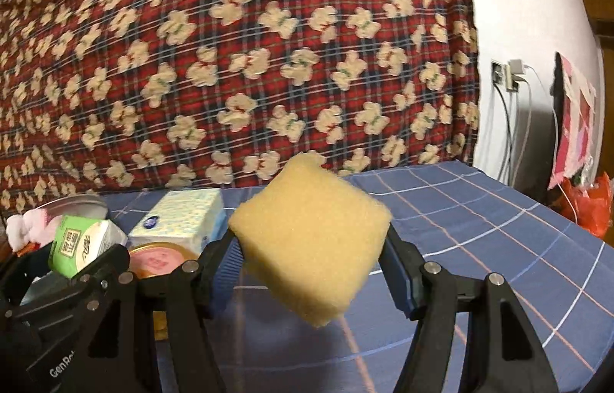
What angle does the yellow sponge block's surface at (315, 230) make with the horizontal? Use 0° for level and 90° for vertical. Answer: 30°
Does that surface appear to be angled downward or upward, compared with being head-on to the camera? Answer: Upward
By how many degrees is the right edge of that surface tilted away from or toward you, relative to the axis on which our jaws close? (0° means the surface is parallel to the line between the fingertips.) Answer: Away from me by 1°
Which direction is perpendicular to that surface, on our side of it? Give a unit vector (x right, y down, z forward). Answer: (0.01, -0.55, -0.83)
